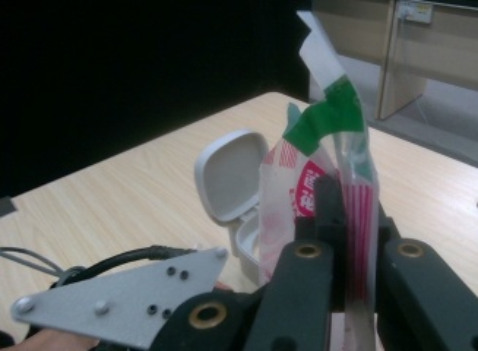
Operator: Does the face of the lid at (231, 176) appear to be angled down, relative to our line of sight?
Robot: Yes
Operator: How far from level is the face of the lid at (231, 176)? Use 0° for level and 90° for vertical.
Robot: 89°
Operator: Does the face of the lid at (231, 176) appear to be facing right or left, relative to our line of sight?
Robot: Right
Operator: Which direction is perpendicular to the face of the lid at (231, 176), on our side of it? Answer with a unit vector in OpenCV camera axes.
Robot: [0.70, 0.38, -0.61]
